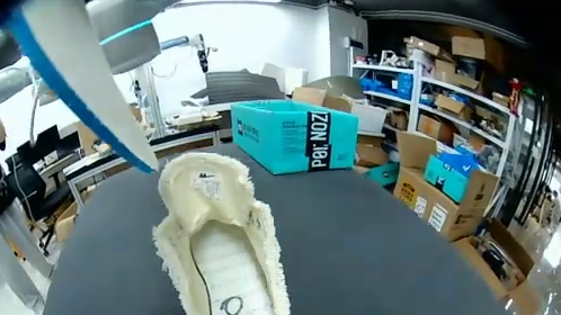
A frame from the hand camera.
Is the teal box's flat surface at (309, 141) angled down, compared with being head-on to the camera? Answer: yes
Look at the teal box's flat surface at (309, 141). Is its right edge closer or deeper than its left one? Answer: deeper
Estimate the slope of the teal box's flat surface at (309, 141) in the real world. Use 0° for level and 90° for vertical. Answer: 89°
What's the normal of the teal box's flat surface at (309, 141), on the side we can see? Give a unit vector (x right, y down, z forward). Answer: x=0.41, y=0.29, z=-0.86
